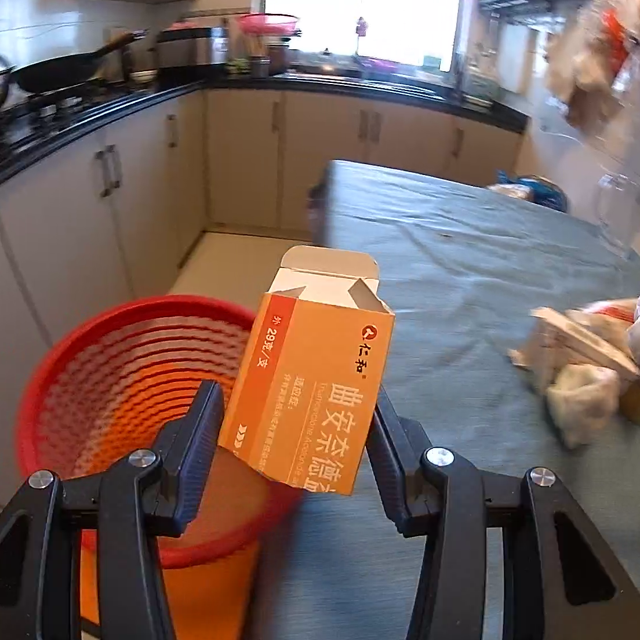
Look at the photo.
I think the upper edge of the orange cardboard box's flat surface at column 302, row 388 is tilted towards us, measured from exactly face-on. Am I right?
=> Nope
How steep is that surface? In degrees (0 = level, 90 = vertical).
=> 28°
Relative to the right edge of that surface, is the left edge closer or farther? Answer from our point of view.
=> Farther
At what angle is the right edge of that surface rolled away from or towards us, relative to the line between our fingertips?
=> Towards us by 14°
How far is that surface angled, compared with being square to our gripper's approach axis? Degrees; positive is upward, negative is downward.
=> 44
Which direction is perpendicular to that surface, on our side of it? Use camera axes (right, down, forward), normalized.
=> (-0.16, -0.40, -0.90)
